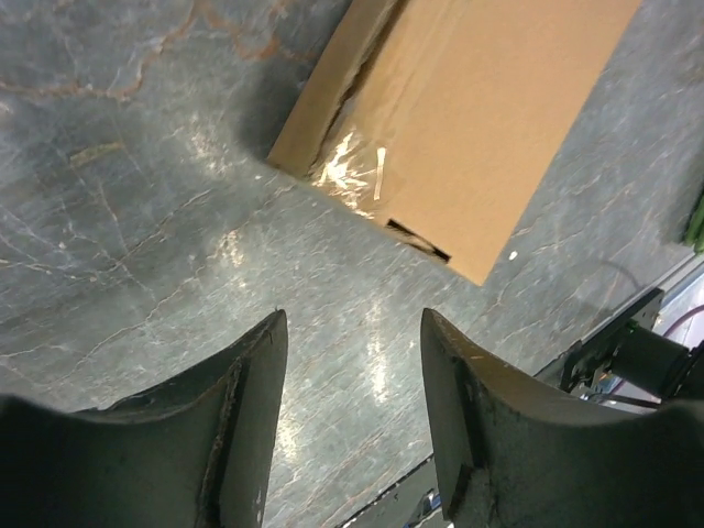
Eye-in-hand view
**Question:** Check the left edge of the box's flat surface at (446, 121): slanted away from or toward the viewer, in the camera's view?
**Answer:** toward the viewer

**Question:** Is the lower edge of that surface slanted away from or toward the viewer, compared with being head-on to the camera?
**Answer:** away from the viewer

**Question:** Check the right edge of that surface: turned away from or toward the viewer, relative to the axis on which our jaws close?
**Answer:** away from the viewer

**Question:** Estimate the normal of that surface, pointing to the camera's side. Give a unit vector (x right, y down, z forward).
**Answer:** (0.59, 0.36, -0.72)

